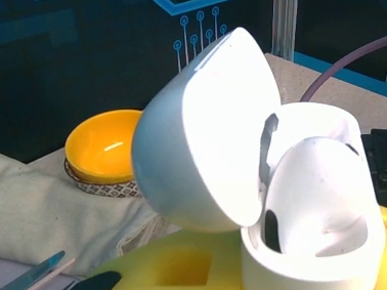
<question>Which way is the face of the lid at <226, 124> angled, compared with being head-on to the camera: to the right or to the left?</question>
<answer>right</answer>
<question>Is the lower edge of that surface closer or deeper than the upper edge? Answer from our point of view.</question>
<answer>closer</answer>
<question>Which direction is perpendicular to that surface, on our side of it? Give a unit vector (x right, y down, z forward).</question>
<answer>(0.83, -0.34, -0.44)</answer>
